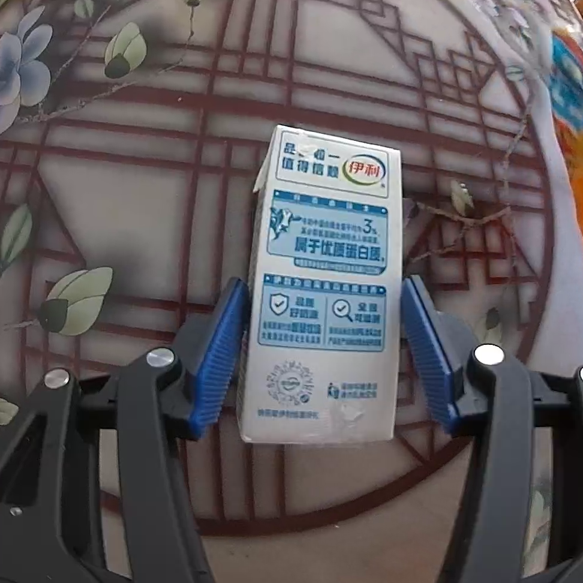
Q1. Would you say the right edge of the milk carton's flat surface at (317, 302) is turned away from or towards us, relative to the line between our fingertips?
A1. away

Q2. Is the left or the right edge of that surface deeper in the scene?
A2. right

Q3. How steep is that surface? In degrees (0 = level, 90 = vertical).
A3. 3 degrees

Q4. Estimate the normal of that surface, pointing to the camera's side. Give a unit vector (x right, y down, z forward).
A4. [0.17, -0.12, -0.98]

